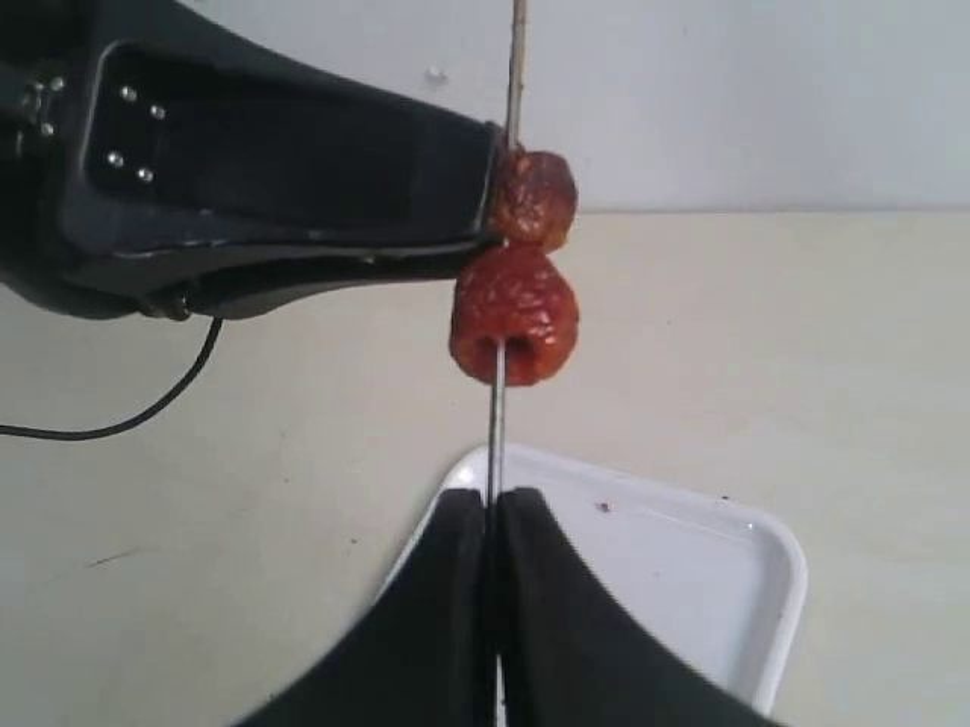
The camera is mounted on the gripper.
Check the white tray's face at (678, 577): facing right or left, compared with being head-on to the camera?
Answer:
Left.
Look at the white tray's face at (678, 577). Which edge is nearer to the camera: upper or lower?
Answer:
The lower edge.
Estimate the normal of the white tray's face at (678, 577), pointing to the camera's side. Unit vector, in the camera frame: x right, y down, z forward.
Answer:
x=-0.44, y=-0.61, z=-0.66
